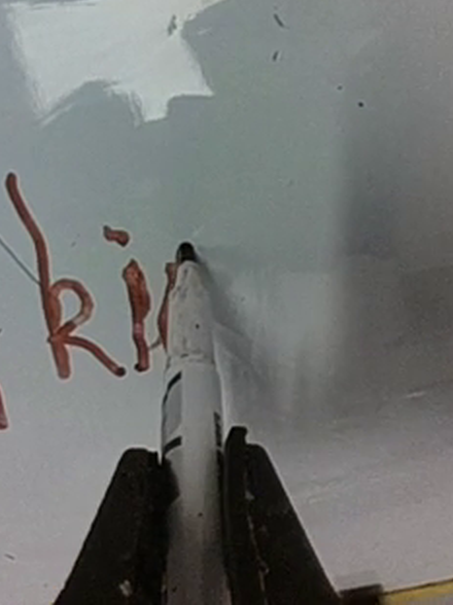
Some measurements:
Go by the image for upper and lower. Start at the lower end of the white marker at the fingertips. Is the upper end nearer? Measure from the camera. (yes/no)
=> no
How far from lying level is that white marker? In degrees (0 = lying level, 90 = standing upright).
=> 33°
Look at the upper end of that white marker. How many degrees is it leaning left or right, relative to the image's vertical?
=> 1° left
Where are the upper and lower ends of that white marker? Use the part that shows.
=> (188, 244) and (196, 604)
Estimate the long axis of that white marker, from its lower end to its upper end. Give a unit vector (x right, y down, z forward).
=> [-0.06, -0.47, 0.88]
